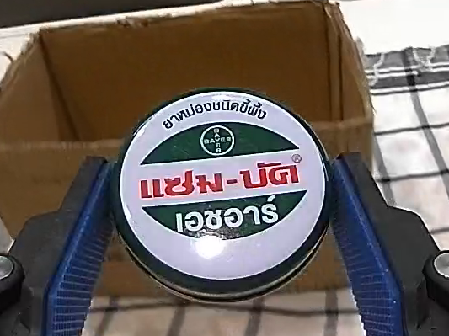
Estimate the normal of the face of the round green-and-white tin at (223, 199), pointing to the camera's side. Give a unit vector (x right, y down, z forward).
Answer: [0.00, -0.40, -0.92]
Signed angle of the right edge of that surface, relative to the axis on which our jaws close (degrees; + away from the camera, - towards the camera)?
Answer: 0
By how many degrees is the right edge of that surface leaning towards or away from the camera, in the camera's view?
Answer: 0°
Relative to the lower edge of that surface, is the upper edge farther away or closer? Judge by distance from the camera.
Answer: farther away
